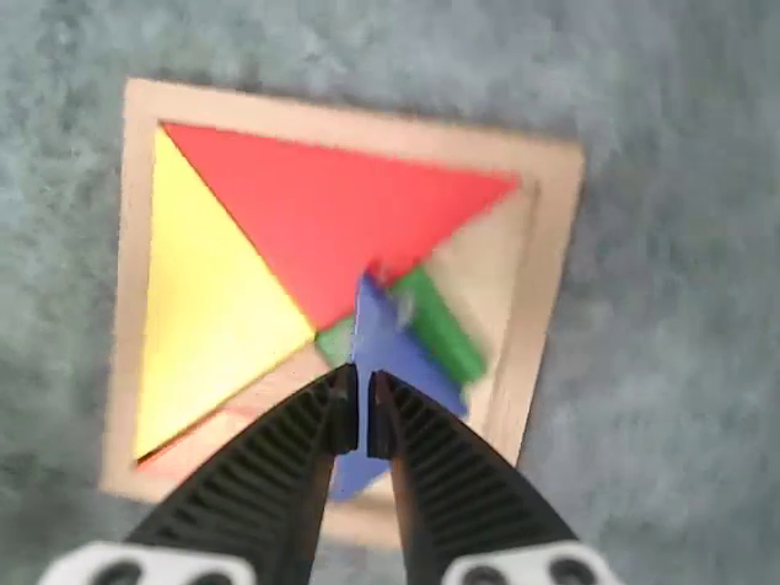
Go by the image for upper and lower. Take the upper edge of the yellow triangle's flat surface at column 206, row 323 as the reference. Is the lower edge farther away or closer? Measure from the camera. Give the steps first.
Normal (right, down, forward): [-0.13, 0.19, -0.97]
Result: farther away

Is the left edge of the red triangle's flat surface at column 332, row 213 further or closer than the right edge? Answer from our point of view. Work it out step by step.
Normal (right, down, forward): [-0.08, 0.22, -0.97]
Result: further

